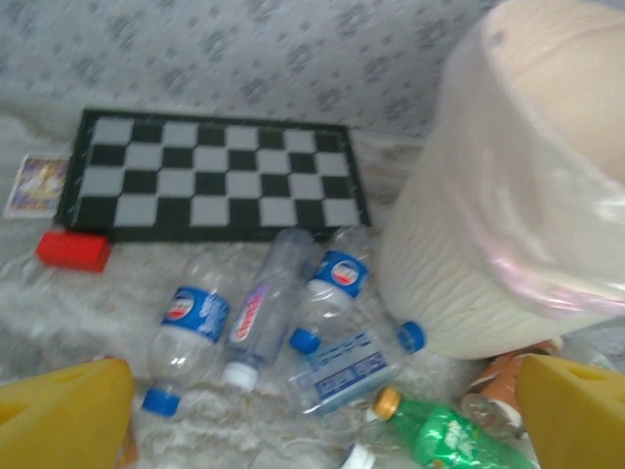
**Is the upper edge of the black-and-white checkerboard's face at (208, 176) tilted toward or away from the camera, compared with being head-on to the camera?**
Away

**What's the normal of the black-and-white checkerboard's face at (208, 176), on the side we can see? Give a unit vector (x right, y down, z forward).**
x=0.20, y=-0.52, z=-0.83

